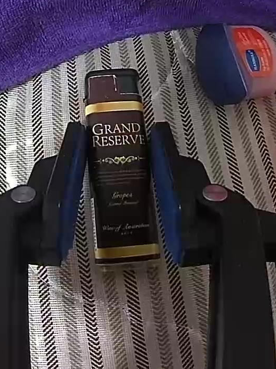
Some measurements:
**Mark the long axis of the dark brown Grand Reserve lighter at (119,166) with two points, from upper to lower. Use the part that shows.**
(110,69) and (129,263)

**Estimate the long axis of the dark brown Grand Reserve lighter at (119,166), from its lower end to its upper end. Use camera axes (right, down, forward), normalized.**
(-0.11, -0.99, 0.11)

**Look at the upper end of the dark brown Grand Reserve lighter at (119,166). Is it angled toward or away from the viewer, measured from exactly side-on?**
Away from the viewer.

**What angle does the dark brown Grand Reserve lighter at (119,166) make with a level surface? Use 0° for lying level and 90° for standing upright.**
3°.

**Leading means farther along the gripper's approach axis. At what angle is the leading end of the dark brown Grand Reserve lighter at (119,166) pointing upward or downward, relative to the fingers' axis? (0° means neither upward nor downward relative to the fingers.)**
44° upward.

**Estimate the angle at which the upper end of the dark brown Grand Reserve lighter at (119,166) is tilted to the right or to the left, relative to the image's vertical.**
5° to the left.

